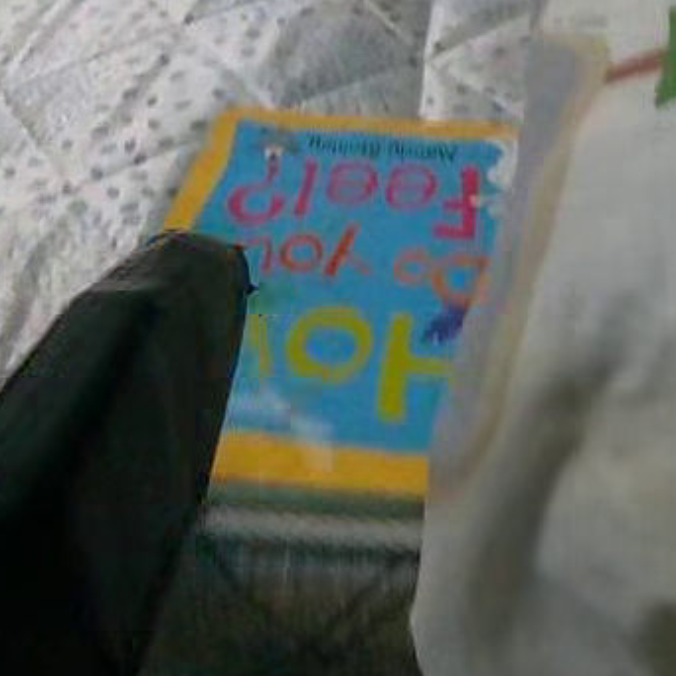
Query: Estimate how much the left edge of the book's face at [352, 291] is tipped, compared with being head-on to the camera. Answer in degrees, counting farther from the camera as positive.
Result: 6
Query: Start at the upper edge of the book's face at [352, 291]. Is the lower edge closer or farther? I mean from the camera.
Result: Closer.
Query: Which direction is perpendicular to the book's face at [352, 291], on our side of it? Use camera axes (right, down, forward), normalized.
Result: [-0.09, -0.61, -0.79]
